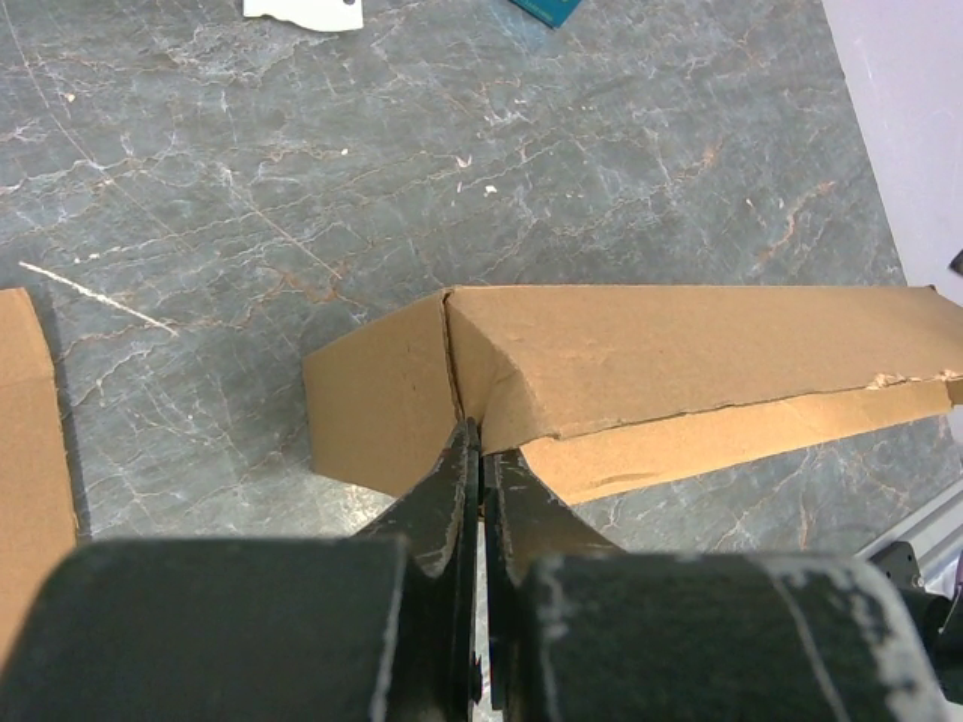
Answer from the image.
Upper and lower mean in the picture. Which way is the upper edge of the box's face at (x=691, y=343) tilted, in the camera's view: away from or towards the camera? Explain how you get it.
Normal (right, down, forward): x=0.22, y=-0.81, z=-0.54
Result: away
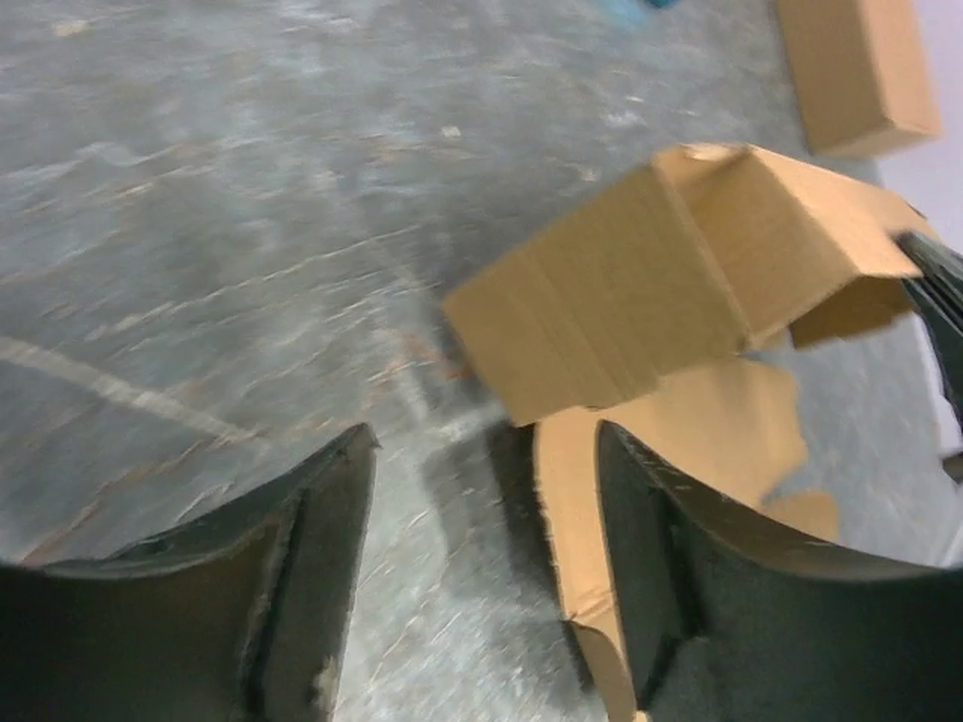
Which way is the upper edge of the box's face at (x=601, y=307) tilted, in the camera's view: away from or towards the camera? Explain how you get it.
Normal (right, down, forward): x=-0.58, y=0.36, z=-0.73
Result: towards
